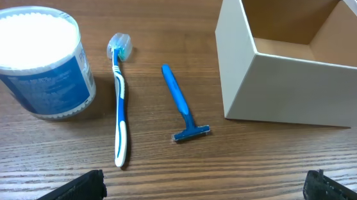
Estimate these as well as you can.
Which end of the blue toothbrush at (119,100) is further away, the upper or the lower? Upper.
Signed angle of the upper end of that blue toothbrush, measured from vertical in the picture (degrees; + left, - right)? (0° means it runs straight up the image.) 3
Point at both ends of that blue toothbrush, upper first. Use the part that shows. (116,32) and (123,166)
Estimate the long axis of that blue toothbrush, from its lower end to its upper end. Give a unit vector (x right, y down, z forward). [-0.18, -0.80, 0.57]
